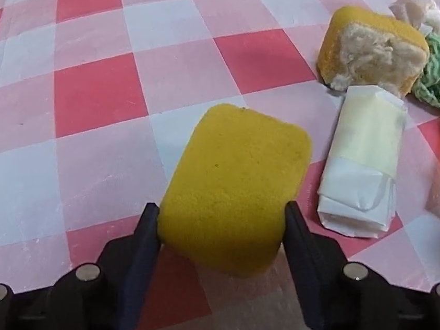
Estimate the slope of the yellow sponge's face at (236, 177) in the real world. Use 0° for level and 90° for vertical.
2°.

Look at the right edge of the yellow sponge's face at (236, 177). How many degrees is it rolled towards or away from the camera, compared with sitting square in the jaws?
Away from the camera by 2°.

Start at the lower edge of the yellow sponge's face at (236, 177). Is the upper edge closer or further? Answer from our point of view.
Further.

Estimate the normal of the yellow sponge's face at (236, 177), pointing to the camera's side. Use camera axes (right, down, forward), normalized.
(0.05, -0.47, -0.88)

